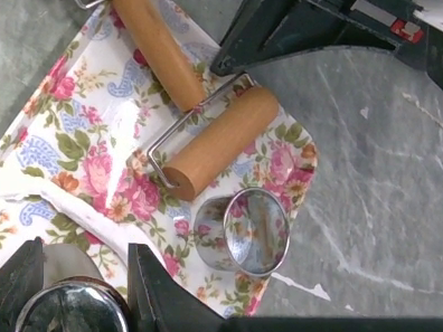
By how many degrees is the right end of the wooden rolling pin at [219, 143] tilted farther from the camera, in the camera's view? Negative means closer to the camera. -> 39
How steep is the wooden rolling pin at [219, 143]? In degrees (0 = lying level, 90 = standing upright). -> 0°
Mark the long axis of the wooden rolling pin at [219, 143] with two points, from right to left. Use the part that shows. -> [272, 93] and [170, 191]
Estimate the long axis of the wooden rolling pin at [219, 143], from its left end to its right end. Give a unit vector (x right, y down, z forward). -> x=0.57, y=-0.57, z=0.59
